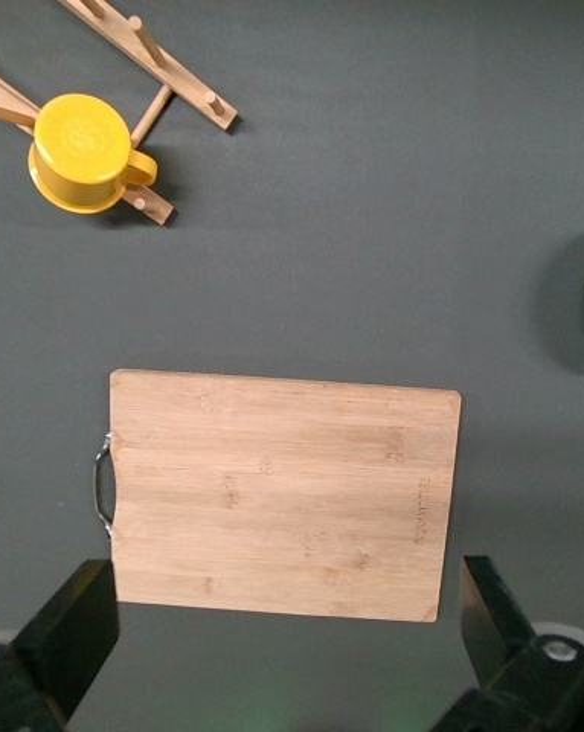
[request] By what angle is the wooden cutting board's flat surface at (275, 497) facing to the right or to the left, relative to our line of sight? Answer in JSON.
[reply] {"direction": "left", "degrees": 7}
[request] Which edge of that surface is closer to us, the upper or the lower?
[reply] upper
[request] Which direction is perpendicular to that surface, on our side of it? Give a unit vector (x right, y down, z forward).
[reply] x=-0.08, y=0.17, z=-0.98
